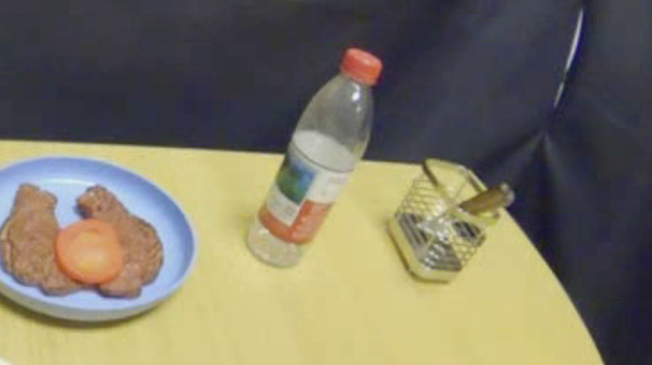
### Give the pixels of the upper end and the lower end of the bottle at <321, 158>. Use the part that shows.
<366, 51> and <264, 262>

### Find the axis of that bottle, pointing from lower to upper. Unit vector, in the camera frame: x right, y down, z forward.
[0.43, -0.83, -0.36]

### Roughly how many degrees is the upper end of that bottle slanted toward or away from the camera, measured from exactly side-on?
20 deg toward the camera

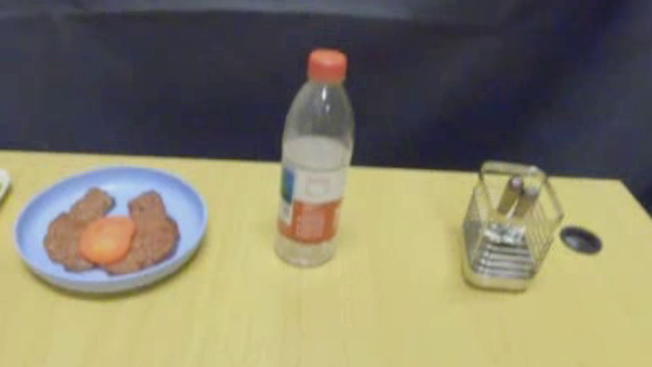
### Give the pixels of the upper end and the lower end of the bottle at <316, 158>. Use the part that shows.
<328, 50> and <303, 266>

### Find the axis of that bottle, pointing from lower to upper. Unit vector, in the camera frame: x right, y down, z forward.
[0.10, -0.89, -0.45]

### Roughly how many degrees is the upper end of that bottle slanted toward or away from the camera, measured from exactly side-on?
25 deg toward the camera

